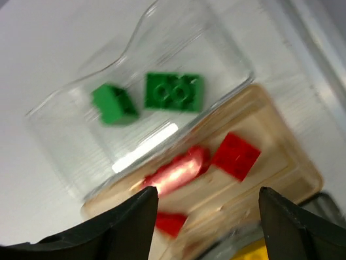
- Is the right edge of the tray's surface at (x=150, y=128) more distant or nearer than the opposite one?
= nearer
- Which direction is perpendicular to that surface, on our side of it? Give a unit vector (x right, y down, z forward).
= x=-0.32, y=0.02, z=-0.95
